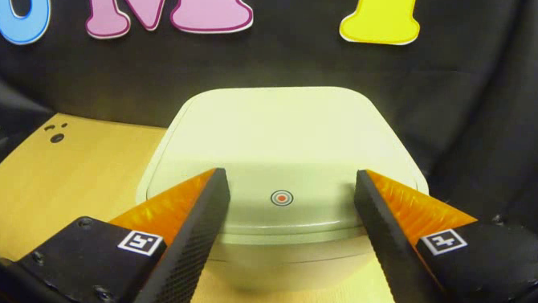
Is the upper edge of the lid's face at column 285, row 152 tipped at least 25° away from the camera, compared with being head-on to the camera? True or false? true
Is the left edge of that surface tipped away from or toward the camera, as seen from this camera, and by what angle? 3° away
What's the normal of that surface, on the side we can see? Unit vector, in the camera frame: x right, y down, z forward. (-0.07, -0.72, -0.69)
